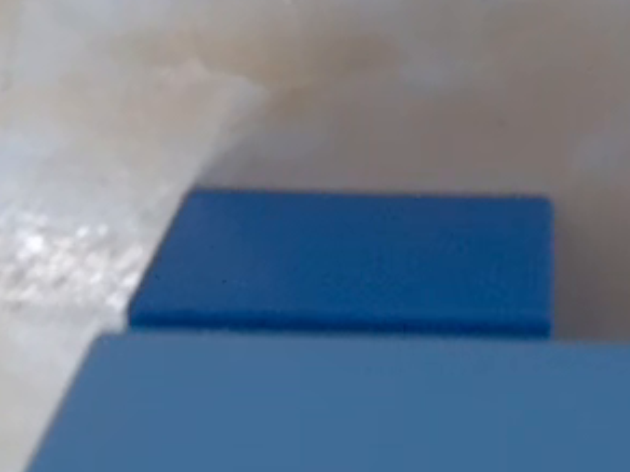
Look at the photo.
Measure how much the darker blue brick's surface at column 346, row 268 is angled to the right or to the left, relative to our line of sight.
2° to the left
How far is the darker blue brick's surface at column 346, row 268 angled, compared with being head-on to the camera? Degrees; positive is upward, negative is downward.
65
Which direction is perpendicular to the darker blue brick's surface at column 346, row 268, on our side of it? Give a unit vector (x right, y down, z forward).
(-0.02, -0.91, -0.40)
